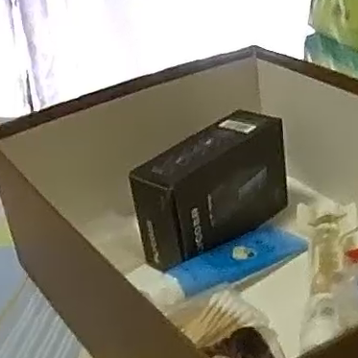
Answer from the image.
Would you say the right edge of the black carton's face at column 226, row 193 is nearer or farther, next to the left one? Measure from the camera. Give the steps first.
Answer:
Normal (right, down, forward): x=0.72, y=0.15, z=-0.67
Result: Farther.
